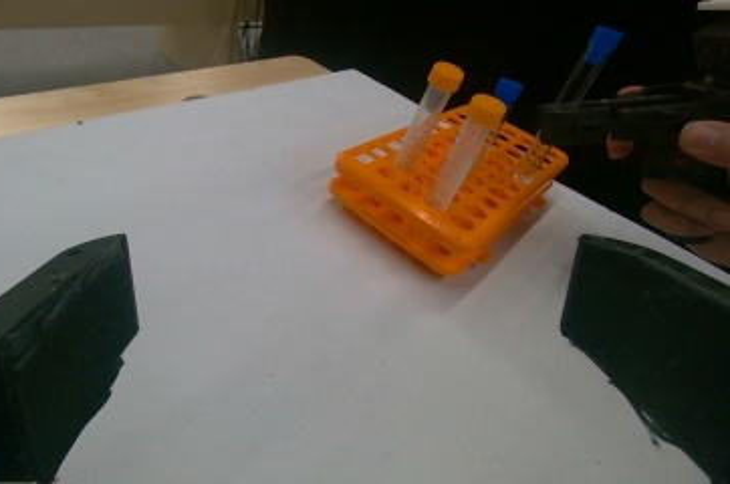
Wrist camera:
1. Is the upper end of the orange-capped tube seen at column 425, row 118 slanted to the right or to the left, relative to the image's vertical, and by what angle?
26° right
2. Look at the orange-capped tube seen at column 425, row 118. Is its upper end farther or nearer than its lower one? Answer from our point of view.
nearer
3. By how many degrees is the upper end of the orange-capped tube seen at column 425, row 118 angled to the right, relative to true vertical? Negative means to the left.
2
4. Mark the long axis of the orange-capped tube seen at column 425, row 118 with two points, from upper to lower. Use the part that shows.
column 451, row 64 and column 402, row 168
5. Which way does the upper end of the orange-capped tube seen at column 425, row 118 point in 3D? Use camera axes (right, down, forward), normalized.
x=0.31, y=-0.65, z=-0.70
